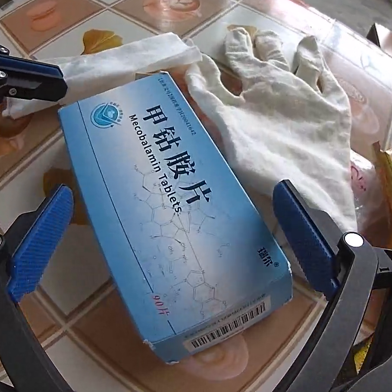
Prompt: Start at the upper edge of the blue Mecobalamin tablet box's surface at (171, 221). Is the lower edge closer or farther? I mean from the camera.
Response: closer

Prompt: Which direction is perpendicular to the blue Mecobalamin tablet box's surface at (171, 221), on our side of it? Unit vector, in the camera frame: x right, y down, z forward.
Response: x=0.06, y=-0.34, z=-0.94

